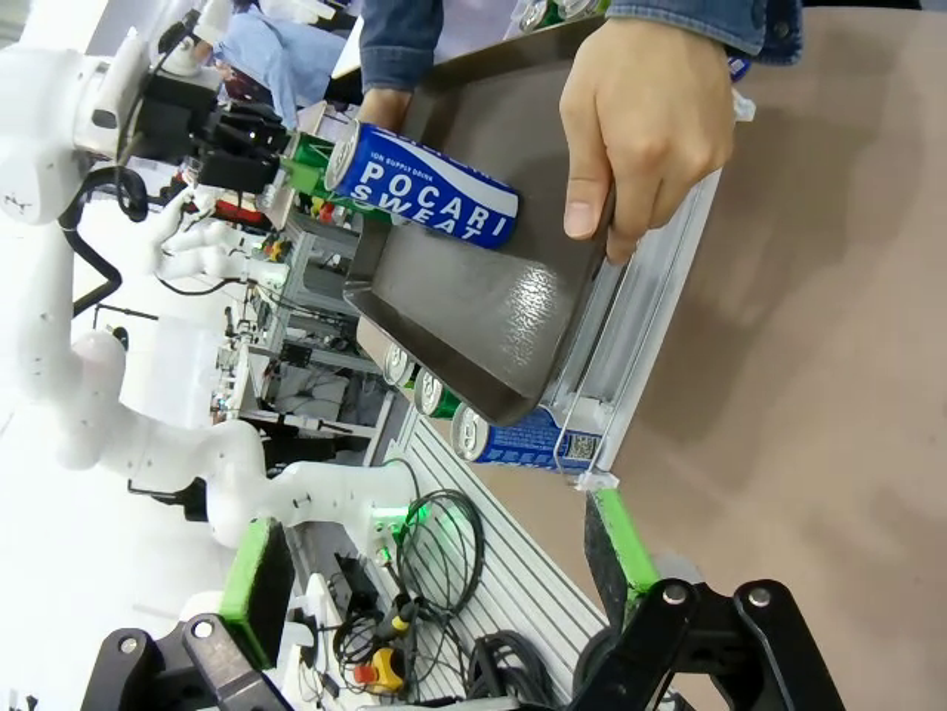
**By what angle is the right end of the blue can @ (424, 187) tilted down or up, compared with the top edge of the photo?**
23 deg down

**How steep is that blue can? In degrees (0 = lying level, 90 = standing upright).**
87 deg

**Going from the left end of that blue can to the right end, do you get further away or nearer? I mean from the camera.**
further away

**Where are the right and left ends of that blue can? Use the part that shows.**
(514, 227) and (333, 150)

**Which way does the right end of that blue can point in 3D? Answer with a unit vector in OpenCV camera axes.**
(0.78, 0.20, 0.60)

